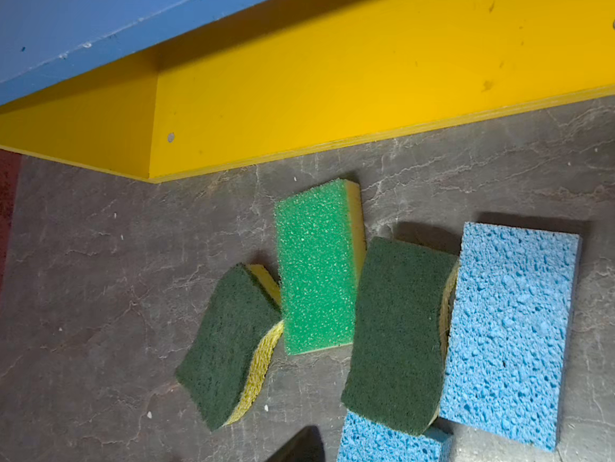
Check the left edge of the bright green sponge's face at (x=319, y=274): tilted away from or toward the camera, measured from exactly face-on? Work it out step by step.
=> Normal (right, down, forward): (-0.71, -0.13, -0.69)
Result: Away.
